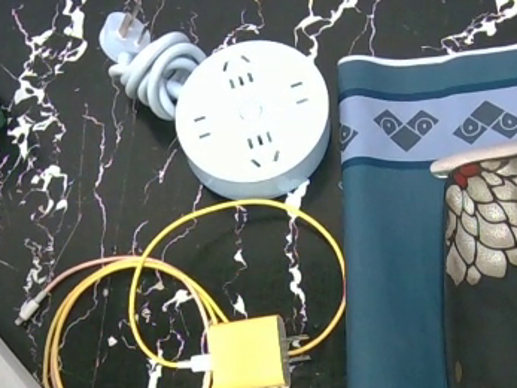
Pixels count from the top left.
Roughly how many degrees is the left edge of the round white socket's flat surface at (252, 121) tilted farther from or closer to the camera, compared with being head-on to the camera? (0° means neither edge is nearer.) 10 degrees farther from the camera
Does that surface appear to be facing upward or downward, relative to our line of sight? upward
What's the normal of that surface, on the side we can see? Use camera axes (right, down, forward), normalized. [-0.14, -0.42, -0.90]
